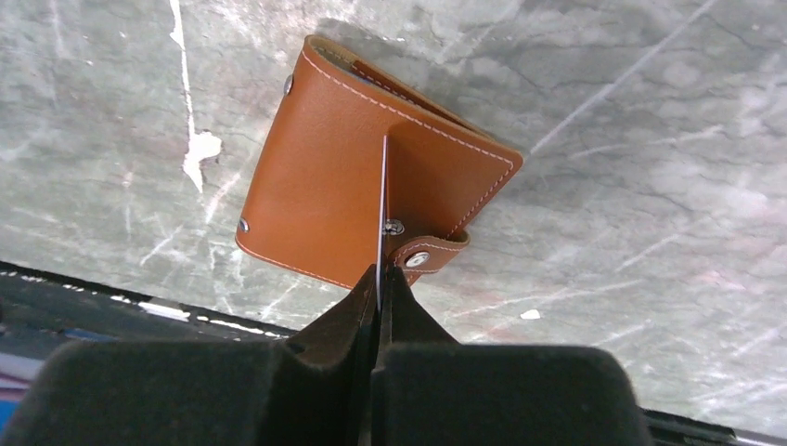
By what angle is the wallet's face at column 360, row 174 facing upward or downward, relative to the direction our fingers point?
6° upward
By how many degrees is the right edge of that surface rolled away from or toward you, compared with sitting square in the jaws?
6° toward me
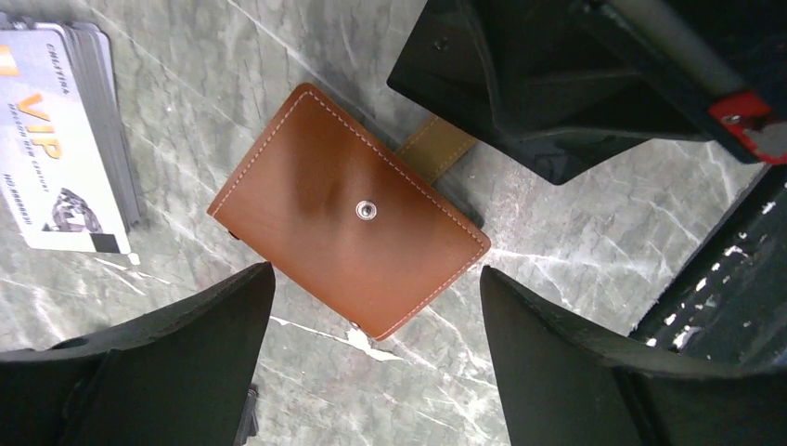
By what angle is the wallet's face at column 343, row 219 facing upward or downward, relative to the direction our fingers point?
24° upward
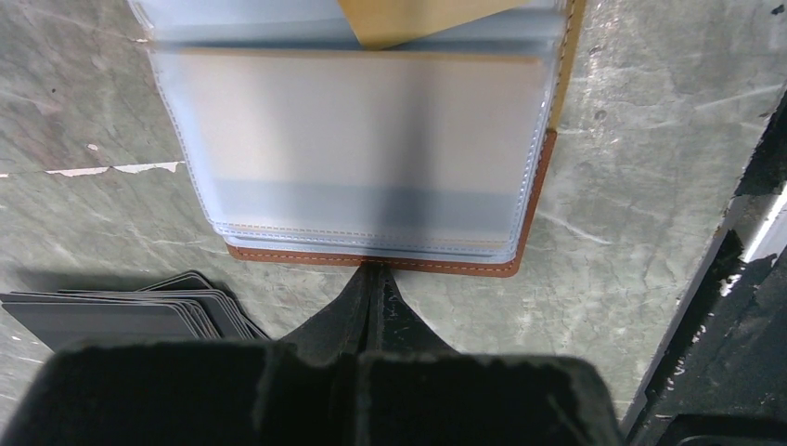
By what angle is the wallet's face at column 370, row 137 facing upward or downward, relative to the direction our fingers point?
14° upward
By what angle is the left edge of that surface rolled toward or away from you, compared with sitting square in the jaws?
6° away from me
